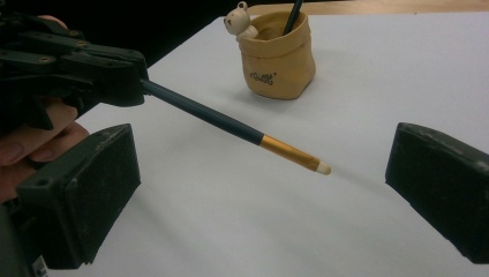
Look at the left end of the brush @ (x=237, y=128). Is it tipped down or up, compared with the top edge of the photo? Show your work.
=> Ends: left (x=140, y=83); right (x=330, y=171)
Result: Up.
